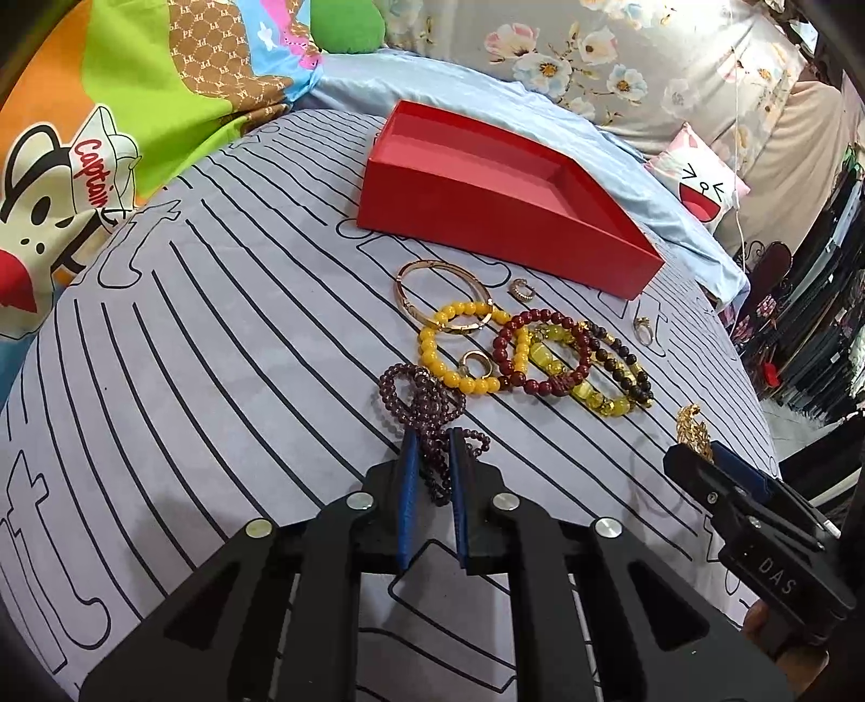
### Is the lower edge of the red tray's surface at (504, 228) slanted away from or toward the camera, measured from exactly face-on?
away from the camera

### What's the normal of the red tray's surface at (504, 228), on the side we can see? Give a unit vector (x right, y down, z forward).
(0.00, 0.82, -0.57)

